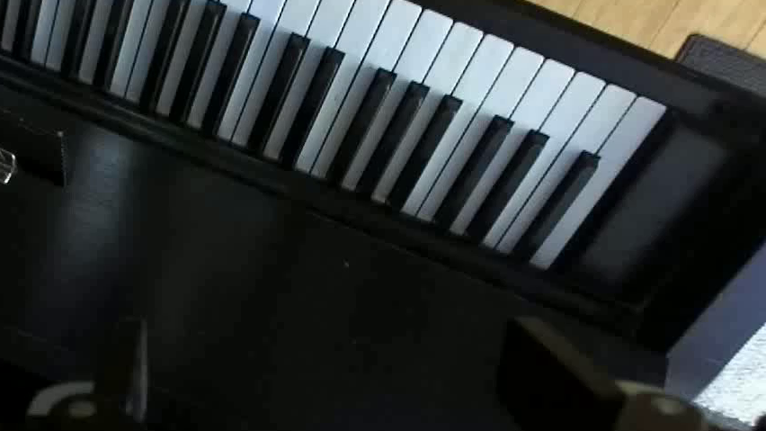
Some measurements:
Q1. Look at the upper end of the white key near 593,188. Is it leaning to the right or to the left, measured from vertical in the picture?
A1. right

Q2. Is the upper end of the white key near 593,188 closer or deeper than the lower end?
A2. closer

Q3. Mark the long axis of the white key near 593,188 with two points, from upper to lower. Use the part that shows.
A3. 652,101 and 539,268

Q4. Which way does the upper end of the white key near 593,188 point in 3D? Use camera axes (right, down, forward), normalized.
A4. x=0.41, y=-0.85, z=-0.33

